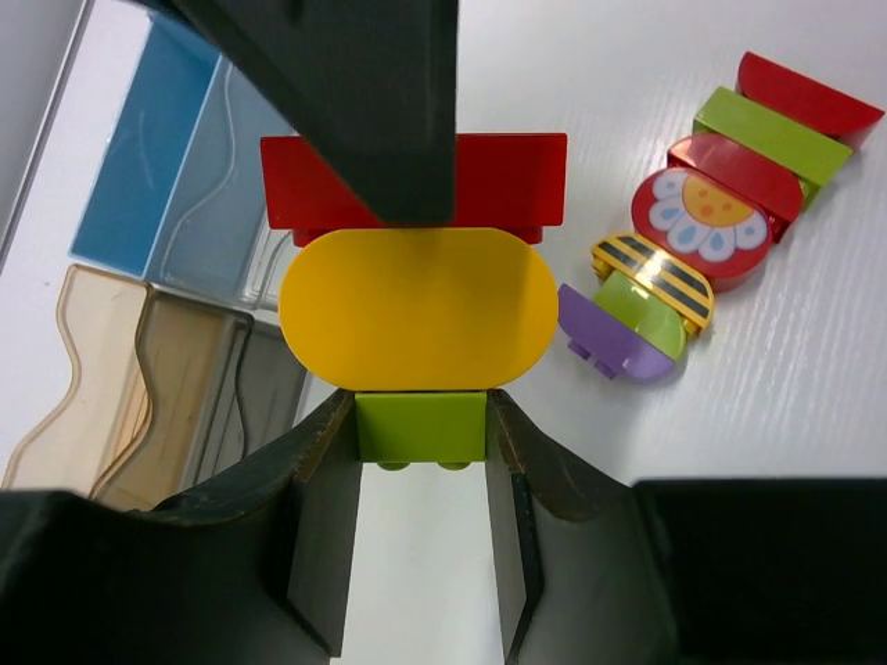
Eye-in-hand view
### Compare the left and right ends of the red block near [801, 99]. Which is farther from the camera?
the left end

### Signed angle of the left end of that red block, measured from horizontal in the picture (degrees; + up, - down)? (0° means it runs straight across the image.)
26

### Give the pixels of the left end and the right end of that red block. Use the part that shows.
[736, 67] and [871, 132]

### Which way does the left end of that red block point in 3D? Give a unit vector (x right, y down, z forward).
x=-0.70, y=-0.61, z=0.38

